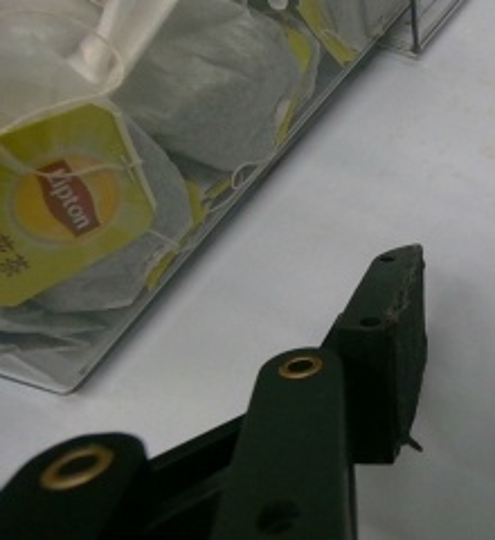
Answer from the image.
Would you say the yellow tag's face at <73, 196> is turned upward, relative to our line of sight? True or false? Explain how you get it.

Normal (right, down, forward): (0.70, 0.40, -0.59)
Result: False.

